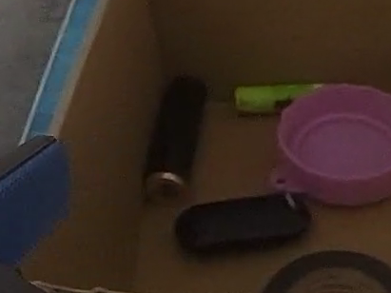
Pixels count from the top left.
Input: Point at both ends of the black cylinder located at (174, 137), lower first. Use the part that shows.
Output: (161, 200) and (188, 75)
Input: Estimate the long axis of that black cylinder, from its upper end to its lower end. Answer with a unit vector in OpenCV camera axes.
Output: (-0.13, 0.71, -0.69)
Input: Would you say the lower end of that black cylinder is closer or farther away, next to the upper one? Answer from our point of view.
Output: closer
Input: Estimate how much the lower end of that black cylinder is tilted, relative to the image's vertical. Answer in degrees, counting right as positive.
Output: -12
